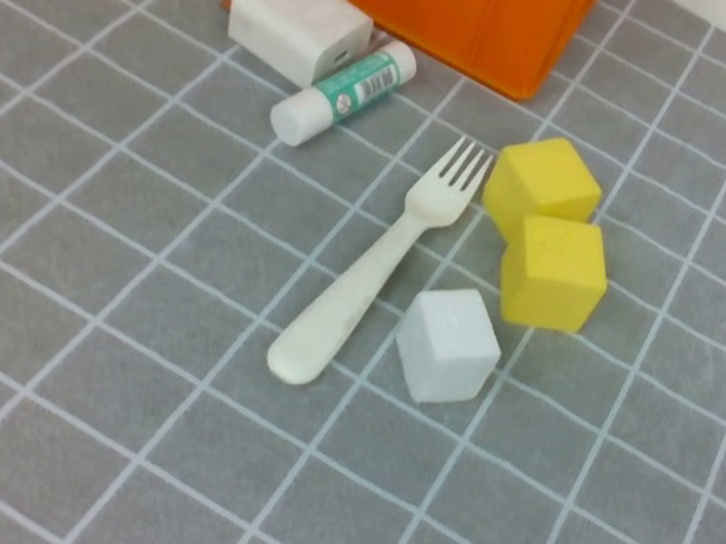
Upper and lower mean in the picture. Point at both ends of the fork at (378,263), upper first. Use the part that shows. (480,147) and (278,378)
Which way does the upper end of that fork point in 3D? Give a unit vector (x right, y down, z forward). (0.51, -0.58, 0.64)
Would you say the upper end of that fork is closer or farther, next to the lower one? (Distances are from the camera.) farther
